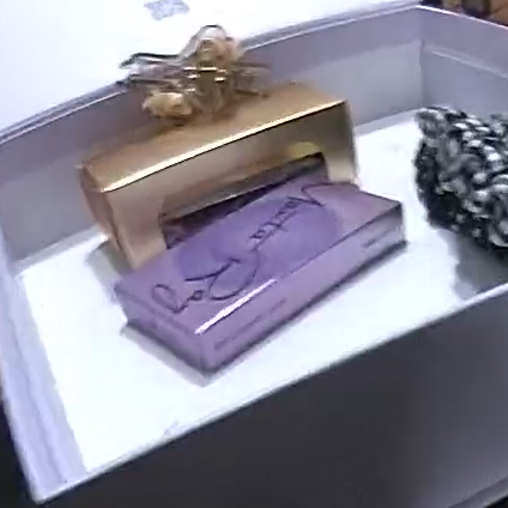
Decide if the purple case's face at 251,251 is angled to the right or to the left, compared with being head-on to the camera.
Left
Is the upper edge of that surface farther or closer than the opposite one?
Farther
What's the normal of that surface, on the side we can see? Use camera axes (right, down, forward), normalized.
x=-0.21, y=-0.83, z=-0.51
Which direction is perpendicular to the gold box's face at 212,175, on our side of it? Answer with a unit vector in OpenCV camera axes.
x=0.41, y=0.33, z=-0.85
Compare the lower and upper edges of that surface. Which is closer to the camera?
Upper
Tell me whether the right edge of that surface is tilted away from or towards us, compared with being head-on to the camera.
Away
